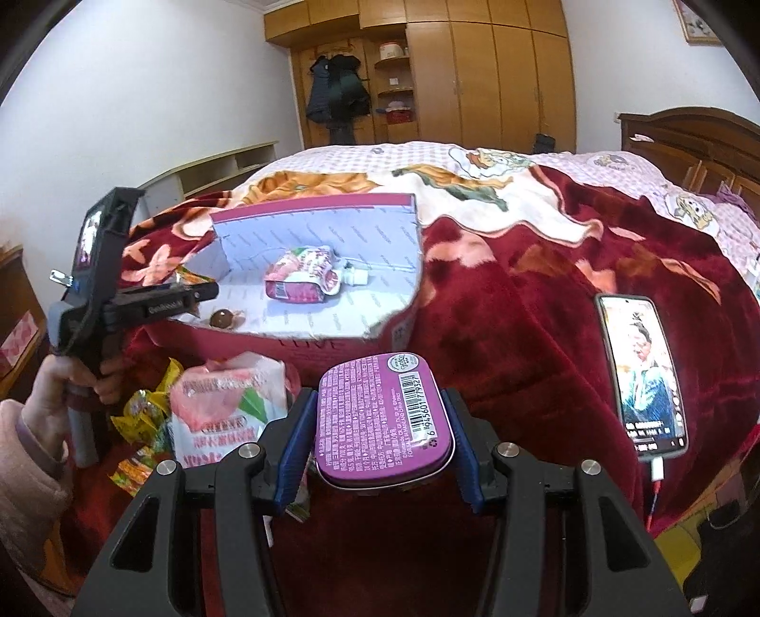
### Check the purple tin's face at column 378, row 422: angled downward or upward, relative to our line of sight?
up

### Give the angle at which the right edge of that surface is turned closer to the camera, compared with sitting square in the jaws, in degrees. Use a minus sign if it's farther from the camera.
7

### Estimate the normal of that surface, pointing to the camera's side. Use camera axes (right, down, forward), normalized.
(-0.12, -0.82, -0.55)

